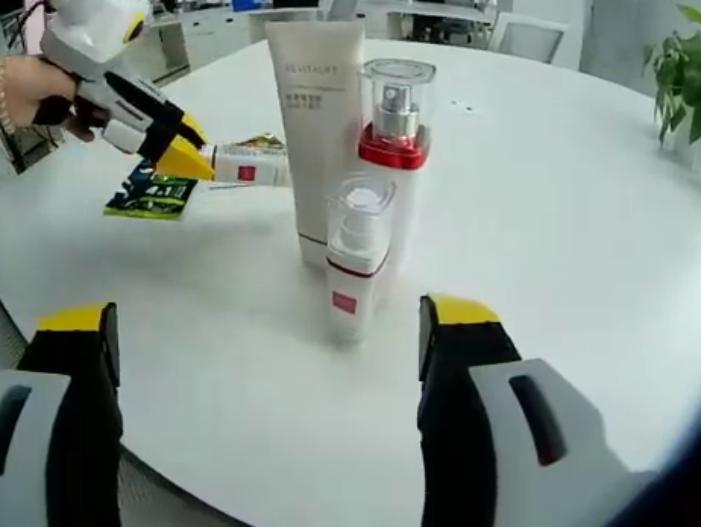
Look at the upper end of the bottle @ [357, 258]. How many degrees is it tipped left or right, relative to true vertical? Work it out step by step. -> Ends: upper [363, 173]; lower [346, 342]
Axis, lower to upper (right, down, forward): x=0.05, y=-0.75, z=-0.66
Up: x=0.05, y=-0.64, z=-0.77
Result: 1 degree left
